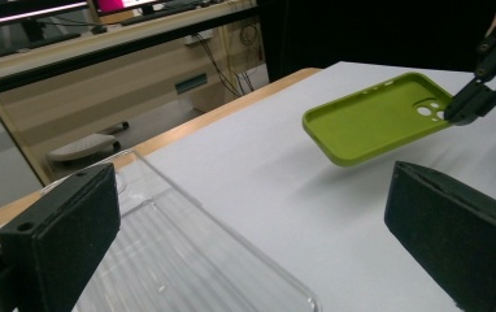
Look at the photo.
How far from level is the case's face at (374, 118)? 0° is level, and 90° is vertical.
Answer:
22 deg
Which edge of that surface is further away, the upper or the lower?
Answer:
The upper edge
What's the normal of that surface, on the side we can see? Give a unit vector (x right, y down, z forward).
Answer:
x=-0.04, y=-0.61, z=-0.79
